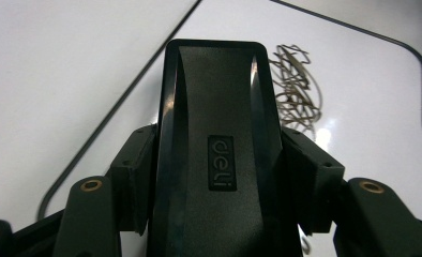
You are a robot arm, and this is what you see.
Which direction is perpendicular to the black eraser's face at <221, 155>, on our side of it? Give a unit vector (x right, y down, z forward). [0.09, -0.46, -0.88]
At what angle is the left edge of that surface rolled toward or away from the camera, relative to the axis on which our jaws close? toward by 2 deg
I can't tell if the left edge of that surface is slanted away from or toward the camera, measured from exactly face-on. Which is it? toward
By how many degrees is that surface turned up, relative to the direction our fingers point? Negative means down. 45
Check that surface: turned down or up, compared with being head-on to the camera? up
